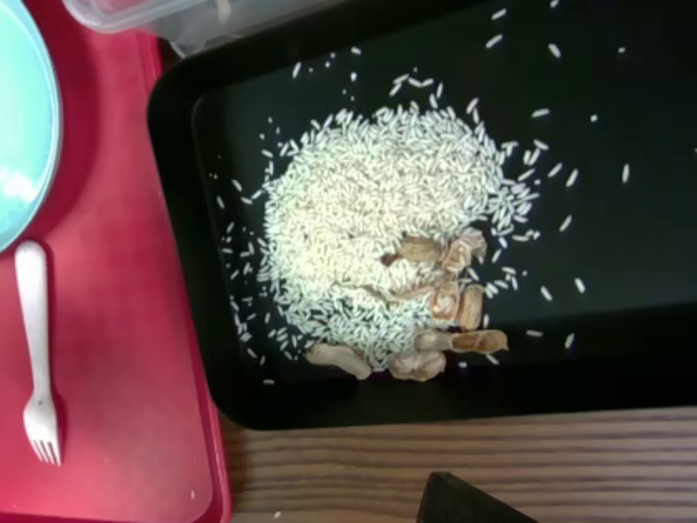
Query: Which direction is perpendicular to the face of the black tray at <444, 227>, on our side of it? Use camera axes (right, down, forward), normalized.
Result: x=-0.04, y=0.16, z=-0.99
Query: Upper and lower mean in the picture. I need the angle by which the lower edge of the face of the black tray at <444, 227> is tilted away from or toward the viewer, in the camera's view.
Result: away from the viewer by 6 degrees
